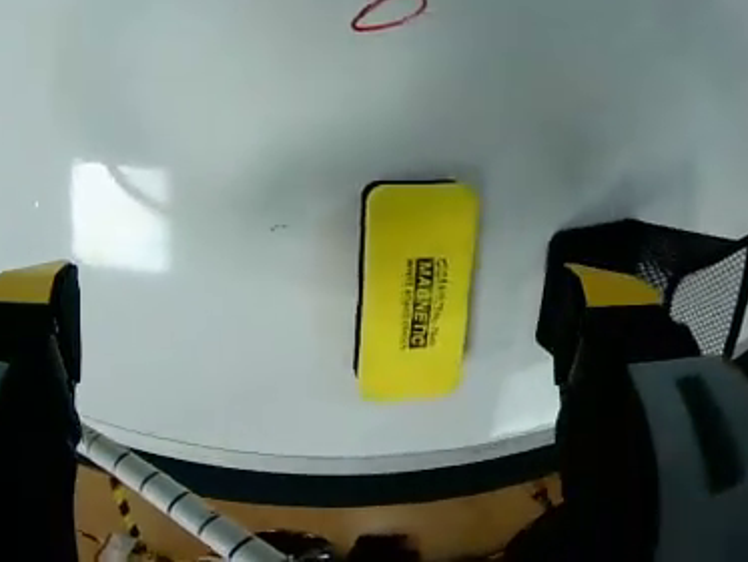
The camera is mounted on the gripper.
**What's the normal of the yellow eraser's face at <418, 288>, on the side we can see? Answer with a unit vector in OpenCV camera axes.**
x=0.15, y=0.30, z=-0.94

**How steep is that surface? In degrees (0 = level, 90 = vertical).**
2°

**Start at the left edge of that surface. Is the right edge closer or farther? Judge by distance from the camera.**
farther

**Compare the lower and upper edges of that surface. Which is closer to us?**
upper

